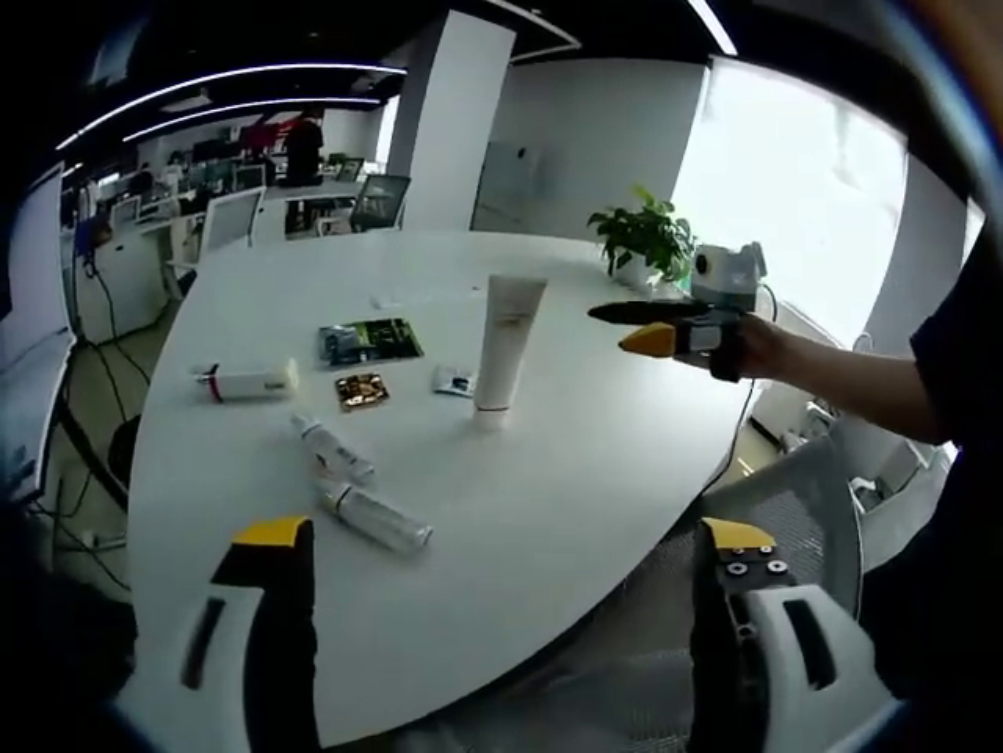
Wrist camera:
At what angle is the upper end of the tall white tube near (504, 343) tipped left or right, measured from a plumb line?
0°

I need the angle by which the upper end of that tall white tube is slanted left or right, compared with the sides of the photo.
13° right

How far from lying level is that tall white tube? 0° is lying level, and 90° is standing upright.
88°

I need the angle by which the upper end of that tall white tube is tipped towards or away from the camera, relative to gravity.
2° away from the camera

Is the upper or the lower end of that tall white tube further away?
the lower end

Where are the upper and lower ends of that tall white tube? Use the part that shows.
(521, 273) and (488, 414)

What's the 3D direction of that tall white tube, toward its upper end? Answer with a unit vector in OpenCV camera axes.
x=0.19, y=-0.81, z=-0.55

